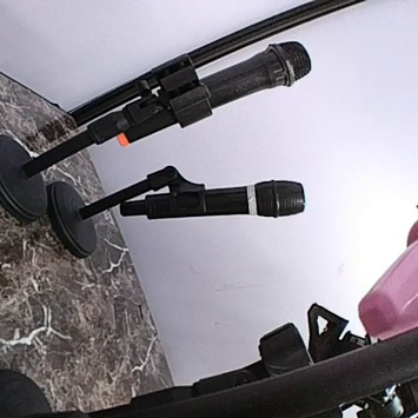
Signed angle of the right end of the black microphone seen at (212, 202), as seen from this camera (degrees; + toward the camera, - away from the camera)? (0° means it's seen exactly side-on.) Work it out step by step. Ends: right (304, 197); left (120, 210)
Axis, left to right (right, down, forward): (0.99, -0.08, -0.08)
Result: 4
